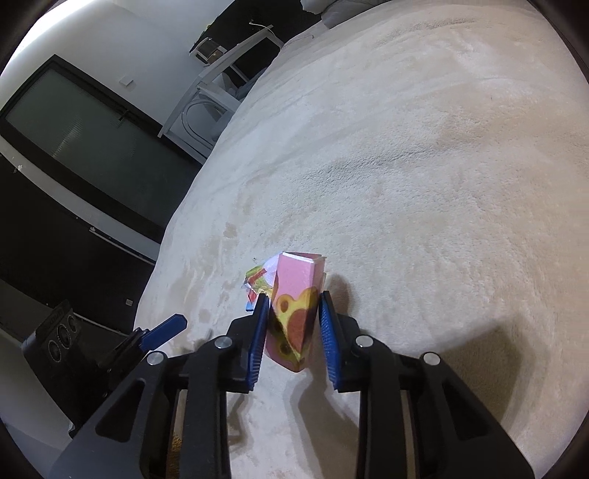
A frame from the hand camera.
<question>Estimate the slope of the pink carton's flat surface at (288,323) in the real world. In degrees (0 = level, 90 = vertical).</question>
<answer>24°.</answer>
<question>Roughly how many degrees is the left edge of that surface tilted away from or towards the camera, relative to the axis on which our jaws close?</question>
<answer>Away by 35°.</answer>
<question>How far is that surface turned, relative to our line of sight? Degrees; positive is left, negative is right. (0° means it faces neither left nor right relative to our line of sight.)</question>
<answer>38</answer>
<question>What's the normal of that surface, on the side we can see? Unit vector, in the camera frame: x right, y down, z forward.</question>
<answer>x=-0.57, y=0.01, z=-0.82</answer>
